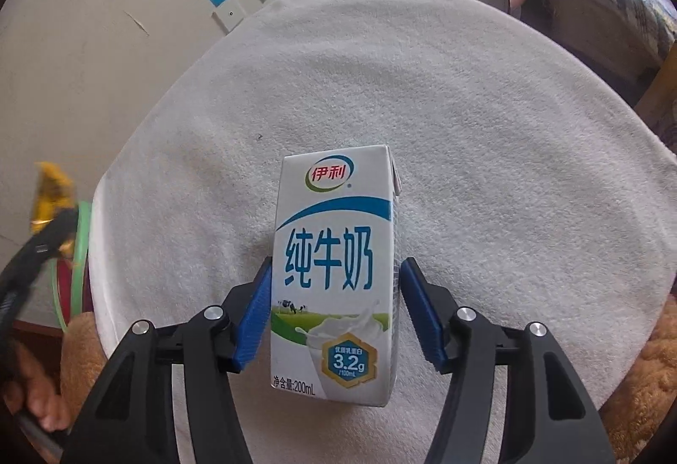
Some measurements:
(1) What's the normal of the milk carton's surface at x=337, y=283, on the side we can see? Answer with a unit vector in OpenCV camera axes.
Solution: (-0.30, -0.21, -0.93)
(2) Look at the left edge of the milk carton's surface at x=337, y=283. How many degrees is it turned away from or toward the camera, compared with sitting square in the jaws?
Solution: 18° away
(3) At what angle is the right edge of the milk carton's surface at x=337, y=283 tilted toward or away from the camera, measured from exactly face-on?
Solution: 18° toward
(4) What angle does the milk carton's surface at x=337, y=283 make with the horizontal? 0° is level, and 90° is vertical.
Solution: 1°
